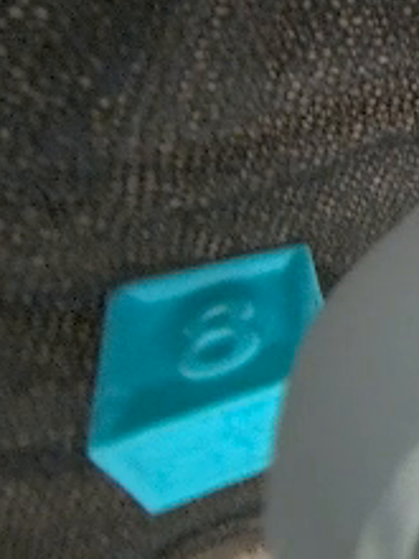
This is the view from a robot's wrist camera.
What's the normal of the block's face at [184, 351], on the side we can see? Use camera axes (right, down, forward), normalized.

x=-0.19, y=-0.58, z=-0.79

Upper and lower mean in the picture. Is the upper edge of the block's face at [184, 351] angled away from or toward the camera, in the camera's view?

away from the camera

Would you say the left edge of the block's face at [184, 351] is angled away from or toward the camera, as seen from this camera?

away from the camera

